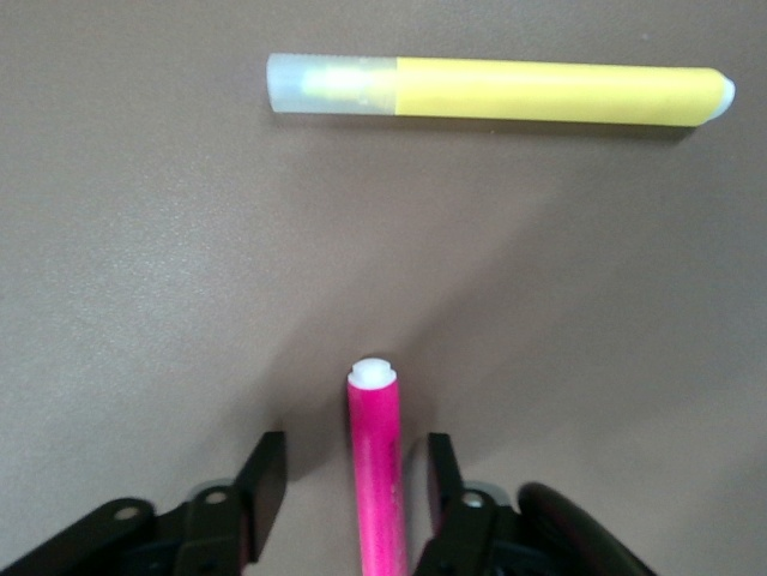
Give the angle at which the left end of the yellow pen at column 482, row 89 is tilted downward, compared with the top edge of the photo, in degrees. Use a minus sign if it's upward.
-2

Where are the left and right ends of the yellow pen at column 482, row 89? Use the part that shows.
column 267, row 82 and column 732, row 100

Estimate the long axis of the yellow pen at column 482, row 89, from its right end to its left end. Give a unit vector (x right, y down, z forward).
x=-1.00, y=-0.01, z=-0.05

